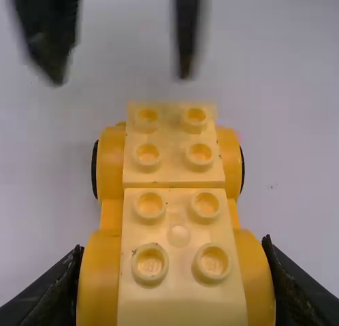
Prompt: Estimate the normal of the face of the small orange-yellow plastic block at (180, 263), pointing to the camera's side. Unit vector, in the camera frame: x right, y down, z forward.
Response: [0.04, -0.59, -0.80]

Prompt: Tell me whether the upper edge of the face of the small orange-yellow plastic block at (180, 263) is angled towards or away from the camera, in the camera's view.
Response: Away.

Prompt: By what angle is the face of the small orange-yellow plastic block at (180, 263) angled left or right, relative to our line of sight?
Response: Right by 5°.

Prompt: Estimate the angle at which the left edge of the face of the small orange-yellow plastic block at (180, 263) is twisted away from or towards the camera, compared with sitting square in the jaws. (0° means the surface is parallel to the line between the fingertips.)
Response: Towards by 2°.

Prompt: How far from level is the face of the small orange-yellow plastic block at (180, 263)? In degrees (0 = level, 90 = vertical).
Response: 1°.

